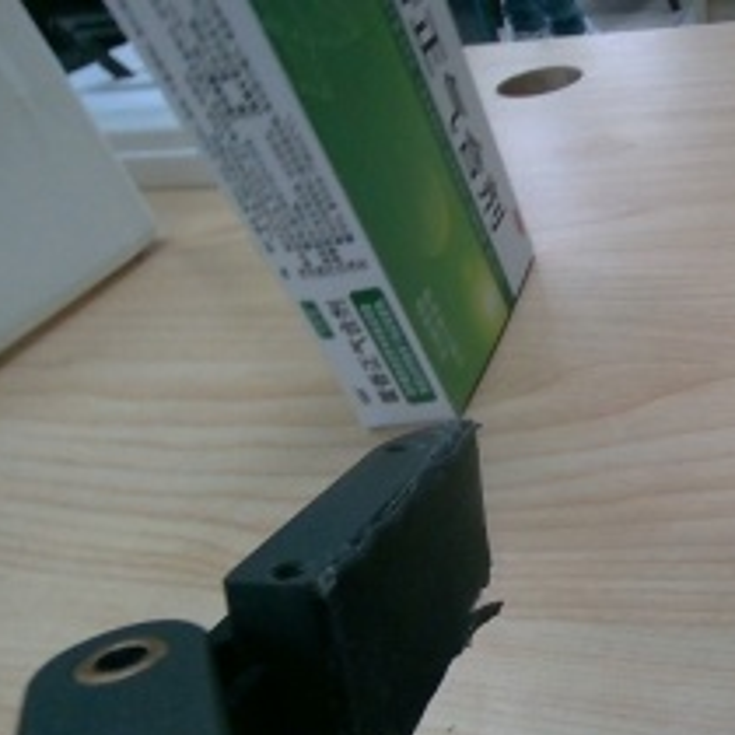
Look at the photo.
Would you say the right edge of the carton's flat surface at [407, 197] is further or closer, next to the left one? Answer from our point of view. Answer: Further
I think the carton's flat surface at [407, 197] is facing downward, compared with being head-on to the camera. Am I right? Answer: No
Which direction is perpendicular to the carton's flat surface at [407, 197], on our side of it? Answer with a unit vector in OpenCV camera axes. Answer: x=0.83, y=-0.08, z=-0.54
